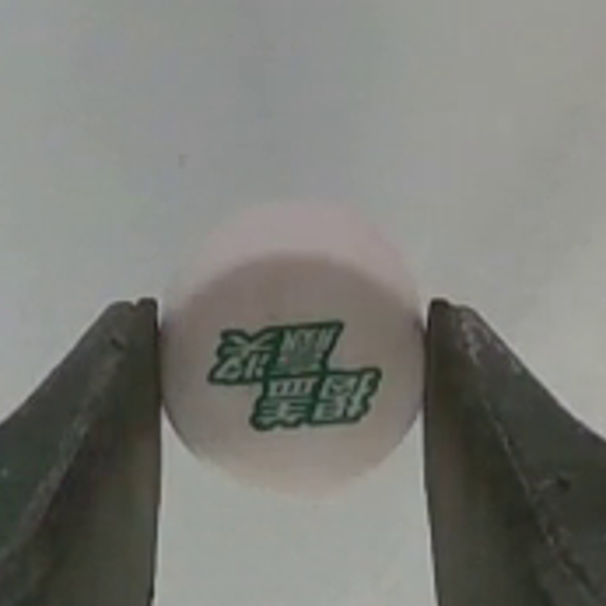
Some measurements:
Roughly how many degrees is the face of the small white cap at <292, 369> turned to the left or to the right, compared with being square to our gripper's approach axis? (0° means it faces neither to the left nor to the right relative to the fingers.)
7° right
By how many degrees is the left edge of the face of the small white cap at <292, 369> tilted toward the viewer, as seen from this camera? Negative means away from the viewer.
6
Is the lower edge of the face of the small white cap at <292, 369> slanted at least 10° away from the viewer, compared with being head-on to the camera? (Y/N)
Y
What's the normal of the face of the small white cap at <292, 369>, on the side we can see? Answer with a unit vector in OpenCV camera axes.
x=0.09, y=0.42, z=-0.90
